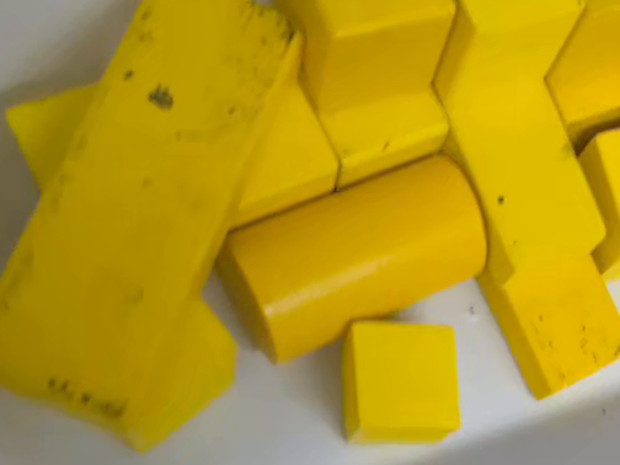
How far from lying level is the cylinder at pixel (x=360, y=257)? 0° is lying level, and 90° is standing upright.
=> 0°.
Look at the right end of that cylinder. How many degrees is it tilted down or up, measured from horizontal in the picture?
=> 27° up.
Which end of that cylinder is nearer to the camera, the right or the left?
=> Left.
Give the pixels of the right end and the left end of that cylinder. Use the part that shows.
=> (x=476, y=198) and (x=242, y=316)
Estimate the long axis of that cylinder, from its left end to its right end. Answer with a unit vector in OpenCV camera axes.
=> [0.87, -0.42, 0.27]
